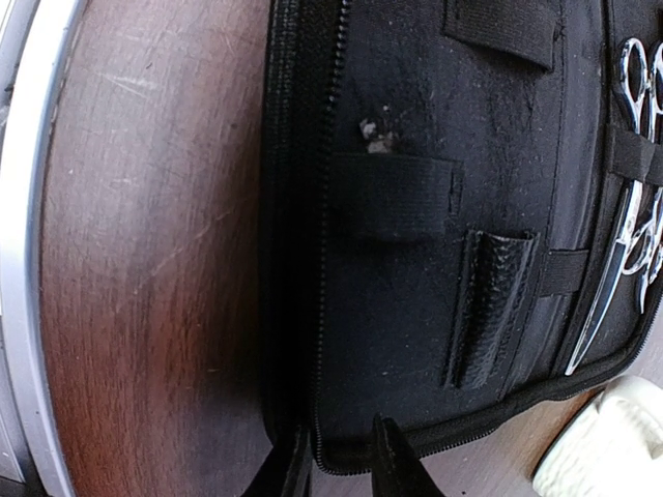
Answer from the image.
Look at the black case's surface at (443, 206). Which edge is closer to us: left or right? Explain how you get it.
Normal (right, down, forward): x=0.33, y=0.28, z=-0.90
Result: The left edge
